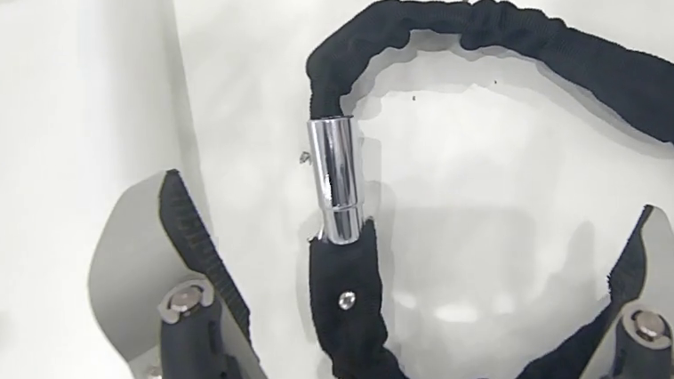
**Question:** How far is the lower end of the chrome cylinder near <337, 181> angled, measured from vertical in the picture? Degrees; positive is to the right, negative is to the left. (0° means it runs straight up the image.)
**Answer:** 7

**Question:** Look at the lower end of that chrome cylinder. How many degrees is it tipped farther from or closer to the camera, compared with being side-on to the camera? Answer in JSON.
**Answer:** {"direction": "farther", "degrees": 8}

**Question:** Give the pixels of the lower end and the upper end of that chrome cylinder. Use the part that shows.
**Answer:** <345, 244> and <329, 117>

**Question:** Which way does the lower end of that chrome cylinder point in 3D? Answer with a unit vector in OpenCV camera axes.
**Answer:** [0.12, 0.98, 0.16]

